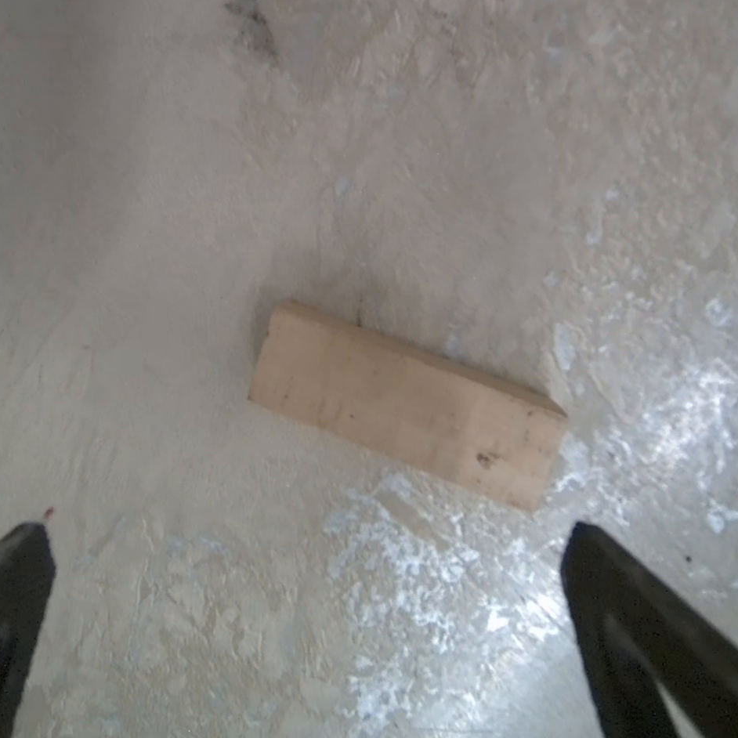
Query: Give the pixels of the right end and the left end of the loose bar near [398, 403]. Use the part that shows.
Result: [555, 470] and [260, 345]
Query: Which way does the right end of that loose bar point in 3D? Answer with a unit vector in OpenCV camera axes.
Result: x=0.93, y=0.35, z=0.05
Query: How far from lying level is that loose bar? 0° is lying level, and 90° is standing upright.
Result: 0°
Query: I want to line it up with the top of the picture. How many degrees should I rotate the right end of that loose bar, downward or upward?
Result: turn it upward by 23°
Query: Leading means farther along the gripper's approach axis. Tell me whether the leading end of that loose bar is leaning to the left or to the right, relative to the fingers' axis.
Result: to the left
